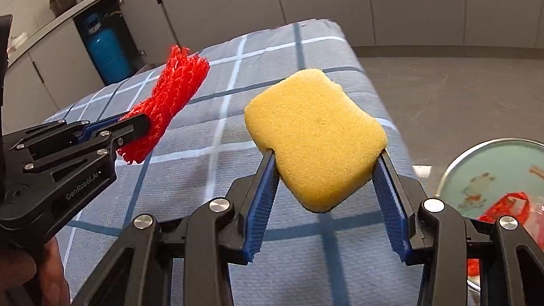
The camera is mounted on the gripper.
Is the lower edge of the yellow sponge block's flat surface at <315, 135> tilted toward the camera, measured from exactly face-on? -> Yes.
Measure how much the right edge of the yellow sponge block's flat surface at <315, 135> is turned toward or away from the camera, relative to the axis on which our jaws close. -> 3° toward.
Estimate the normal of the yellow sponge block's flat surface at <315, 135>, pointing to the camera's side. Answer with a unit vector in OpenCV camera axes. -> [-0.22, -0.44, -0.87]
